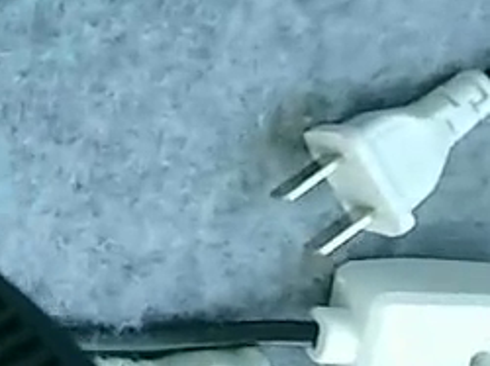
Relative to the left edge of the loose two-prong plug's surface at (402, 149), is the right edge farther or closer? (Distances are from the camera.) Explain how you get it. Normal (right, down, forward): [0.54, 0.33, -0.77]
Result: Farther
